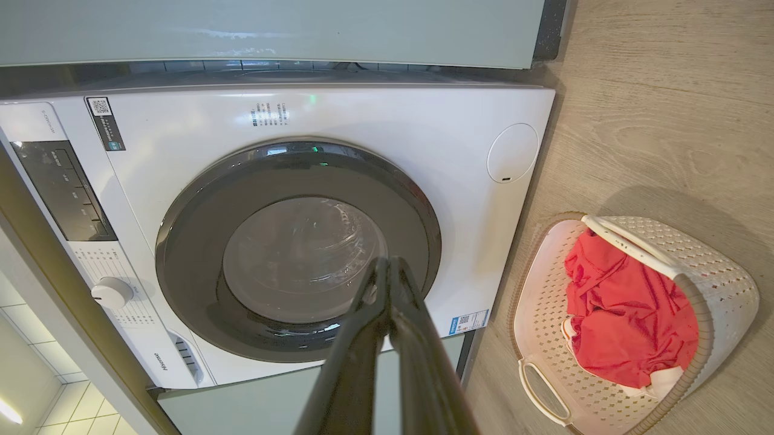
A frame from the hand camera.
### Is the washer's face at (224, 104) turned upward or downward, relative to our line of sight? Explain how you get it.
Normal (right, down, forward): [0.26, 0.48, -0.84]
Result: down

